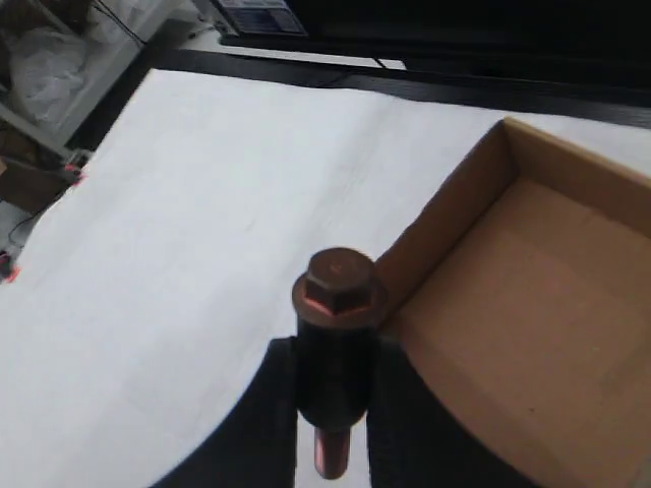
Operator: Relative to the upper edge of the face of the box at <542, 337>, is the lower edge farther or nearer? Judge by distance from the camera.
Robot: Nearer.
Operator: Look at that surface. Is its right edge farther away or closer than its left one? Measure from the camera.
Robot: Closer.
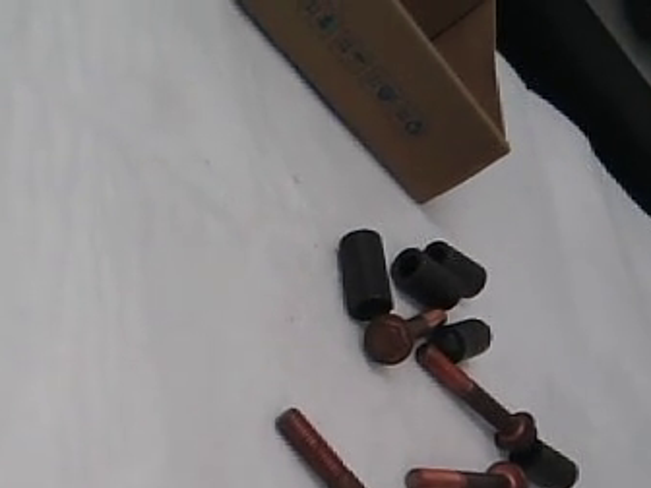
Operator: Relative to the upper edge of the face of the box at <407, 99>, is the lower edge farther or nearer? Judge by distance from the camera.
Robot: Farther.
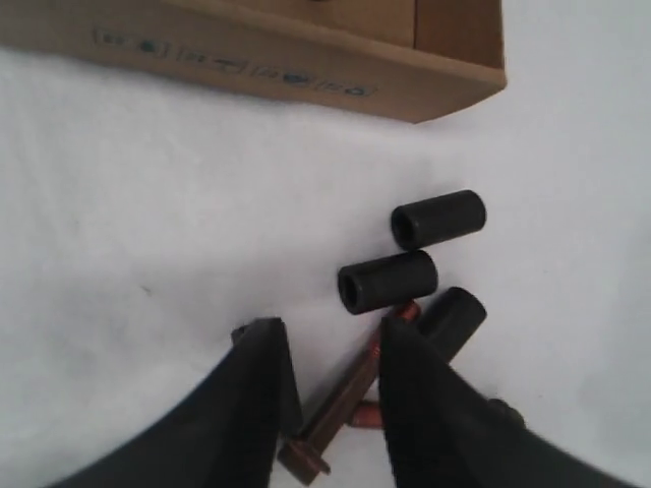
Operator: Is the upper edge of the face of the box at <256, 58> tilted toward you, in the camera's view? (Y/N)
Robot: Y
